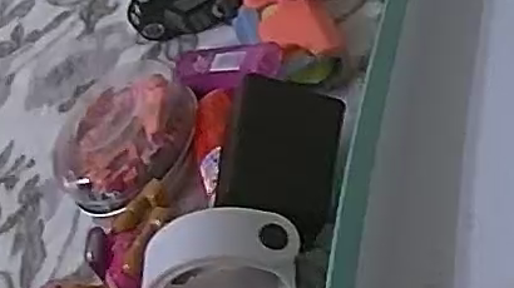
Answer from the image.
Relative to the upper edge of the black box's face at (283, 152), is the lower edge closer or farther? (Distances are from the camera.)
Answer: closer
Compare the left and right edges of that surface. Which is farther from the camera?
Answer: right
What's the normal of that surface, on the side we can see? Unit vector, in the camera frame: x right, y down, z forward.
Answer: x=0.25, y=-0.49, z=-0.84
